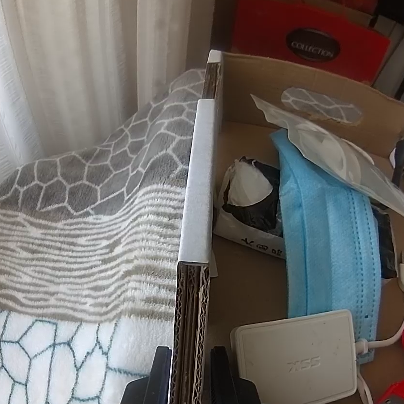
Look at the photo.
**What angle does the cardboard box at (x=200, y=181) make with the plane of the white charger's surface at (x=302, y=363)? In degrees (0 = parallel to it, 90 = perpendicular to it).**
15 deg

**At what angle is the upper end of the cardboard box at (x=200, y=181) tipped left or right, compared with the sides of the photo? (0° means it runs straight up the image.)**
6 deg right

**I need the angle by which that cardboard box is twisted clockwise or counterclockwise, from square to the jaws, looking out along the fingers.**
6 deg clockwise

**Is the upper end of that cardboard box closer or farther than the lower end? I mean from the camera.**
Farther

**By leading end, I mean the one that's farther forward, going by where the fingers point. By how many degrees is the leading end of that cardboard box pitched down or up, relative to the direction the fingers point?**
50 deg up

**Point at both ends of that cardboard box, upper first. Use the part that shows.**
(x=208, y=97) and (x=192, y=265)

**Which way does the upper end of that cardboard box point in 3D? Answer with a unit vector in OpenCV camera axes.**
[0.07, -0.75, 0.65]

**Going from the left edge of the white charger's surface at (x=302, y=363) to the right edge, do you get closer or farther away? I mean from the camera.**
Farther away

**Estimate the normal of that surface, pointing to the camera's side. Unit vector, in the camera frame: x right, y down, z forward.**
[0.09, -0.43, -0.90]

